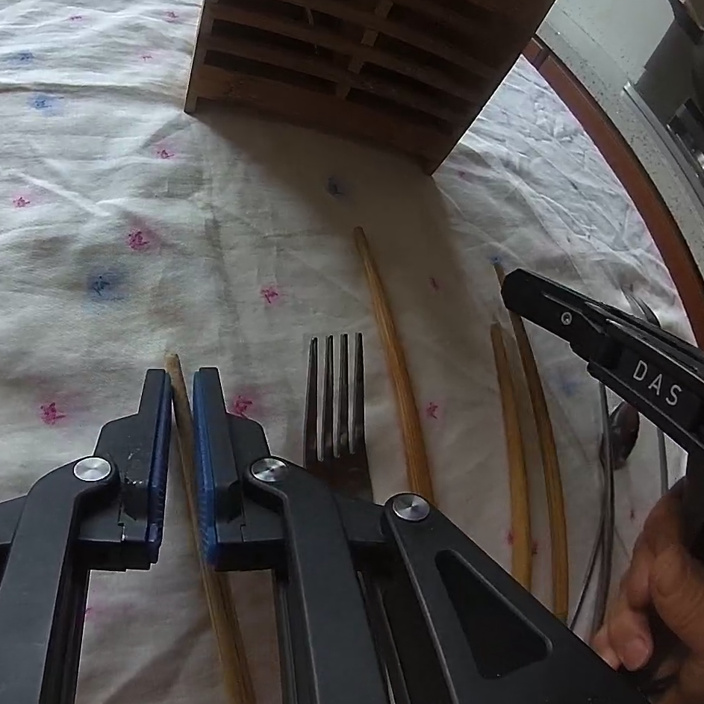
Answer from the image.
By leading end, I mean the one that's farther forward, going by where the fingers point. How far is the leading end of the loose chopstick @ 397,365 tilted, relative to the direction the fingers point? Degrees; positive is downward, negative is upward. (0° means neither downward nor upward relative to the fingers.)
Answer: -44
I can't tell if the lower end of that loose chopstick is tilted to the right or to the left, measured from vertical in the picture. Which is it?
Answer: to the right
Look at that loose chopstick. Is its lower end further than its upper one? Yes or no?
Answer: no
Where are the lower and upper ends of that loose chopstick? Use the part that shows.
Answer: 423,505 and 358,227
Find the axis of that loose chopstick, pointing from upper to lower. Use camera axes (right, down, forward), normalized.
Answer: [0.22, 0.93, -0.29]
